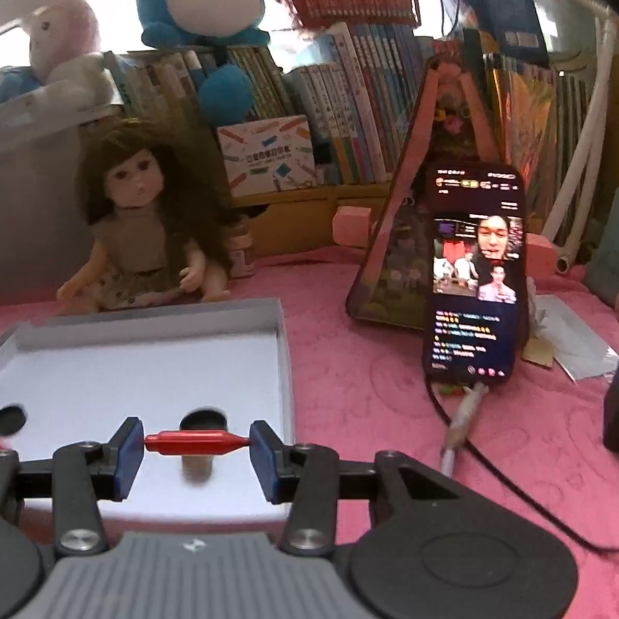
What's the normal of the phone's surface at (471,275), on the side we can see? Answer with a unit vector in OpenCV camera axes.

x=-0.33, y=0.18, z=-0.93

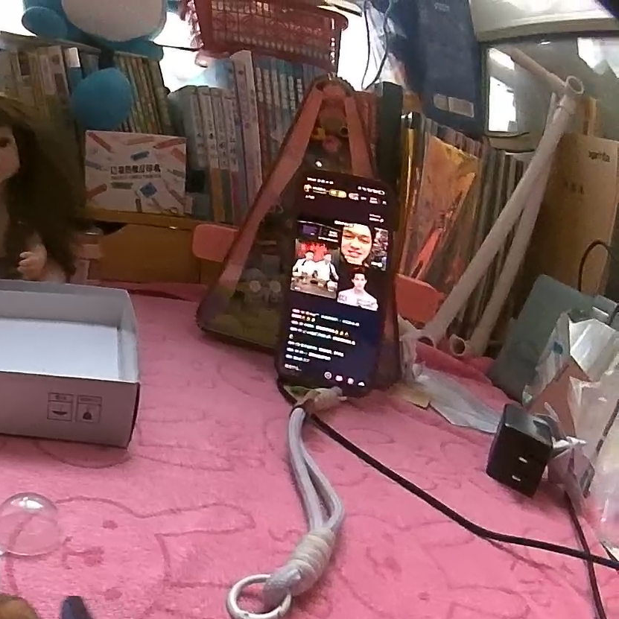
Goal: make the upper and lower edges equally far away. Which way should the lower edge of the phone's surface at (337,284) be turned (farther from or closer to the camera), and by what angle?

turn it farther from the camera by 11 deg

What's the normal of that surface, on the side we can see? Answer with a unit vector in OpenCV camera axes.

x=-0.03, y=-0.15, z=-0.99

